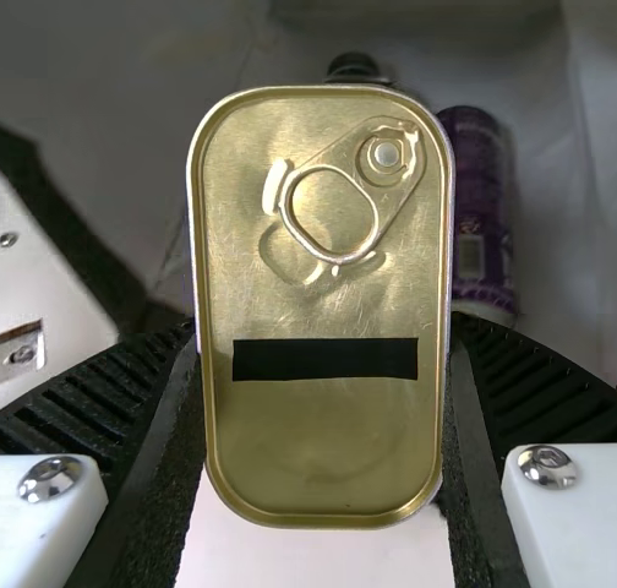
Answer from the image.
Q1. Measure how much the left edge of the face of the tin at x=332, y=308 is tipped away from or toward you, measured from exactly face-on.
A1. away by 4 deg

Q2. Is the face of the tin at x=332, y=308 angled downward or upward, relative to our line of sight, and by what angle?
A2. down by 12 deg

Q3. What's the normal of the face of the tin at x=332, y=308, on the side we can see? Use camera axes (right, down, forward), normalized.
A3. (-0.11, 0.17, -0.98)

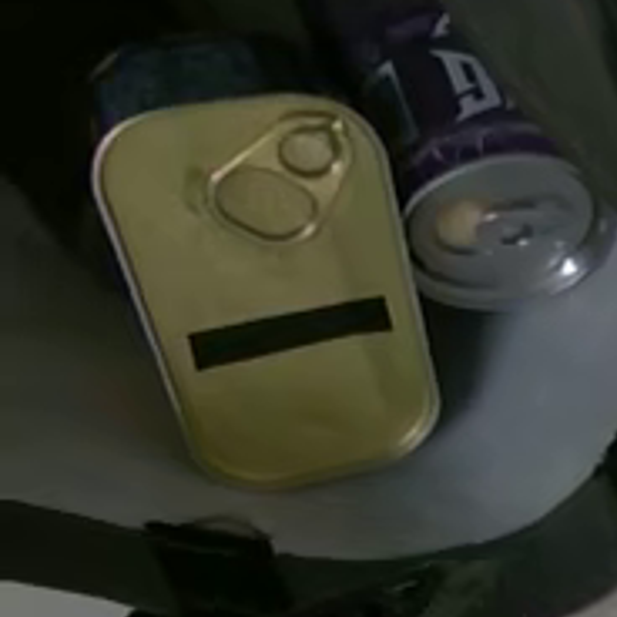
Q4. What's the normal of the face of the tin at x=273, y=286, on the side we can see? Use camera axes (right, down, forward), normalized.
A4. (0.12, 0.39, -0.91)

